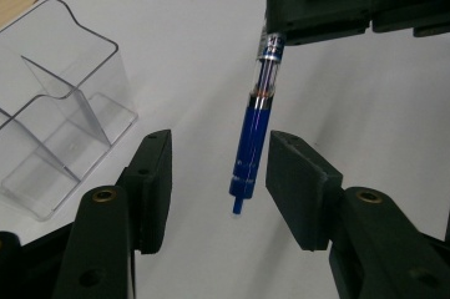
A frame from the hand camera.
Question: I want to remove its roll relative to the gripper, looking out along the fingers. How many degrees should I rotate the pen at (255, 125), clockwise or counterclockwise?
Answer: turn it CCW by 12°

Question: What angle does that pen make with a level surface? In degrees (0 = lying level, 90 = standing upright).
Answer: 34°

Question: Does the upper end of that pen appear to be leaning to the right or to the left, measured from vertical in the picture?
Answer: right

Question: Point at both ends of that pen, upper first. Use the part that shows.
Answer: (277, 29) and (235, 213)

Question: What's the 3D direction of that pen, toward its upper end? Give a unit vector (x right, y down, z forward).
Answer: x=0.21, y=-0.97, z=-0.11

